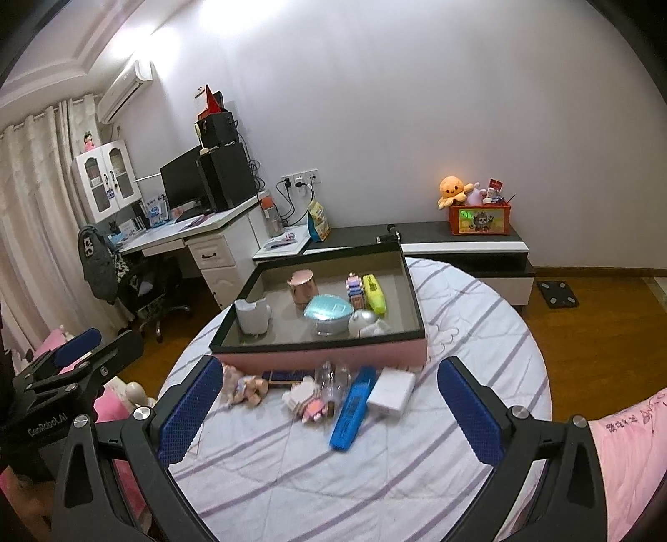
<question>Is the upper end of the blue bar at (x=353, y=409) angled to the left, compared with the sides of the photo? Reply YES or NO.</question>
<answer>NO</answer>
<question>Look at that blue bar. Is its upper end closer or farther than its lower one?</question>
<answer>farther</answer>
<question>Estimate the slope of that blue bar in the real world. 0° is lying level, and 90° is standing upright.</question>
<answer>4 degrees</answer>
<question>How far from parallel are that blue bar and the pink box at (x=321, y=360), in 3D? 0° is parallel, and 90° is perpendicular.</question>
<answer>73 degrees</answer>
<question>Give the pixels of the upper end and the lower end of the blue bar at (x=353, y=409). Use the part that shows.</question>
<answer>(x=369, y=366) and (x=337, y=451)</answer>
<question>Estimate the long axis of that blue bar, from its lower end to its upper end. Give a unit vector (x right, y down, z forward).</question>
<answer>(0.35, -0.59, 0.72)</answer>
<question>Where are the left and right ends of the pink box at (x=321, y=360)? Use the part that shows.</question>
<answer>(x=214, y=361) and (x=427, y=349)</answer>
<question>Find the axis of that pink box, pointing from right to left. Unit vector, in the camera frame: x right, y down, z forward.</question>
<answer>(-0.98, 0.14, 0.17)</answer>
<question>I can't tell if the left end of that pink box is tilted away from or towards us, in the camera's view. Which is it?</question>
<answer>away</answer>
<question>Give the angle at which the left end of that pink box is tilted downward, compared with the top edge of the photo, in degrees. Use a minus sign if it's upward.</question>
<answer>3</answer>
